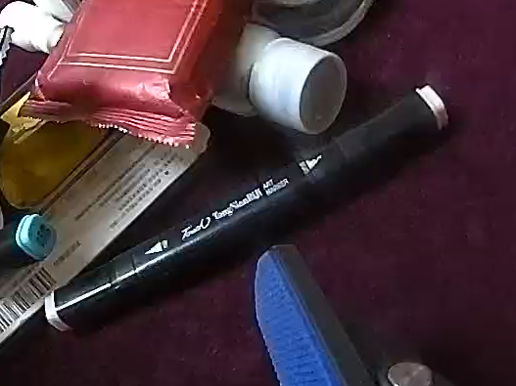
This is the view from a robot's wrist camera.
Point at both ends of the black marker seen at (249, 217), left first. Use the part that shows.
(46, 320) and (444, 101)
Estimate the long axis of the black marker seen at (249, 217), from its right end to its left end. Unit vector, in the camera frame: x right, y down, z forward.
(-0.87, 0.48, 0.04)
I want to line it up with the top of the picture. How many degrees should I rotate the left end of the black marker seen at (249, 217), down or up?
turn it up by 29°
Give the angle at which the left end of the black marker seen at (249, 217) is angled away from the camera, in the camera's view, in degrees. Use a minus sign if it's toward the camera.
5
